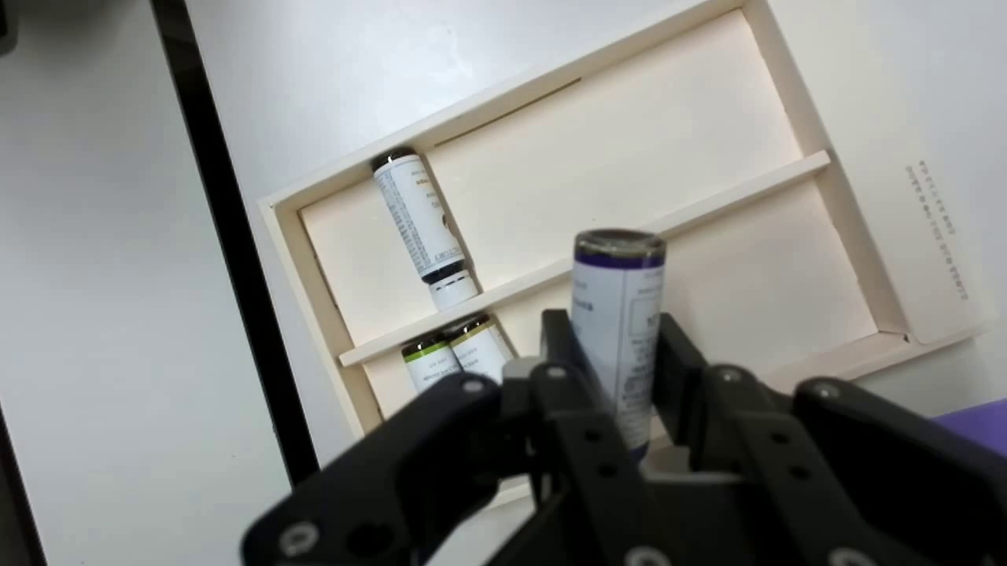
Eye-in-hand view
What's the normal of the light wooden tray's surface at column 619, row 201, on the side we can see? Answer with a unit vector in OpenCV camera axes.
(-0.12, 0.01, -0.99)

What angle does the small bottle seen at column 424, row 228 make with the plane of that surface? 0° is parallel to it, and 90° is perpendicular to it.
3 degrees

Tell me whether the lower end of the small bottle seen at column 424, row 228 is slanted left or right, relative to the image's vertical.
right

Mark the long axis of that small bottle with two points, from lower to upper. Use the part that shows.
column 457, row 303 and column 389, row 151

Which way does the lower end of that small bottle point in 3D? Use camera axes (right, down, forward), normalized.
(0.41, 0.91, 0.01)

